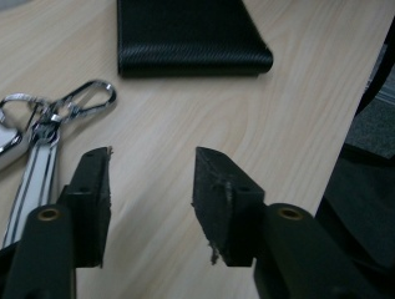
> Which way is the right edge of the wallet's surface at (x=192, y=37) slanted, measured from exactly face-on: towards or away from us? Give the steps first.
Normal (right, down, forward): x=0.22, y=-0.49, z=-0.84
Result: Away from us
